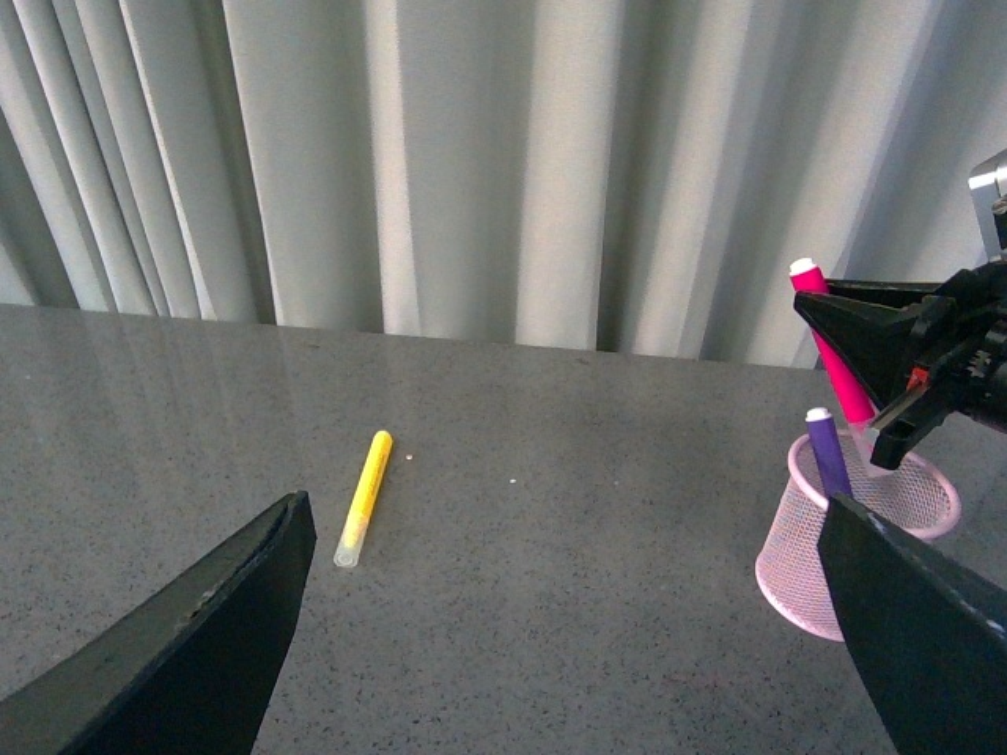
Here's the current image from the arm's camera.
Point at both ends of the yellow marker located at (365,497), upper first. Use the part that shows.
(386,431) and (343,567)
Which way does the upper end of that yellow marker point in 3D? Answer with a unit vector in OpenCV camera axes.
(0.05, -0.57, 0.82)
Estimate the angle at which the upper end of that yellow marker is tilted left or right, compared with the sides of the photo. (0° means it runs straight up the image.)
Right by 18 degrees.
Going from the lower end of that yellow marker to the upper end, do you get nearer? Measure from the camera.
No.
